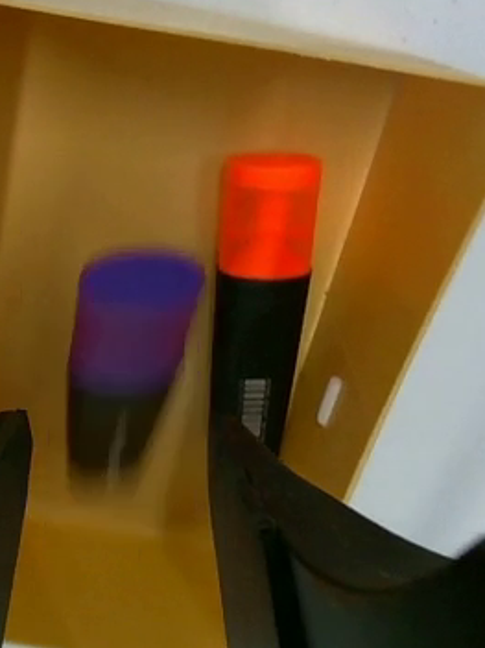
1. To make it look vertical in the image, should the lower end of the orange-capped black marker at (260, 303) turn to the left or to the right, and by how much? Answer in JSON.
{"turn": "right", "degrees": 5}
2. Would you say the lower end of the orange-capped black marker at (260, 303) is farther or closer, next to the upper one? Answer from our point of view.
farther
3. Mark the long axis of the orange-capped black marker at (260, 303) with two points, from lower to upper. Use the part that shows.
(247, 449) and (273, 152)
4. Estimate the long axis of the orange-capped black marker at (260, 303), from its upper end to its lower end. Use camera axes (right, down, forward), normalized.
x=-0.06, y=0.88, z=0.47
